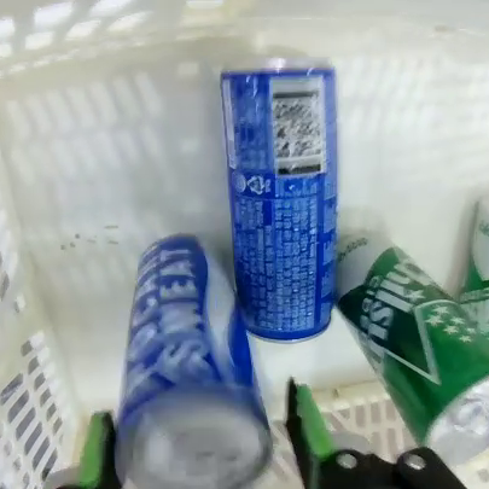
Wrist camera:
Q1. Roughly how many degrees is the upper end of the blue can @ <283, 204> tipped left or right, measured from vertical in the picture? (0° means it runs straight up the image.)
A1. Left by 2 degrees.

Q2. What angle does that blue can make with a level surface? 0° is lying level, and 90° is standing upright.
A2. 0 degrees.

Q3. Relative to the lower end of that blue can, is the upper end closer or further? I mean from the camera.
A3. Closer.

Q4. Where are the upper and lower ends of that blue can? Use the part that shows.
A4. <274, 68> and <284, 339>

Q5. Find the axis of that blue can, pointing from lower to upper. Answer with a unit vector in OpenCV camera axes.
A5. x=-0.06, y=-0.92, z=-0.39

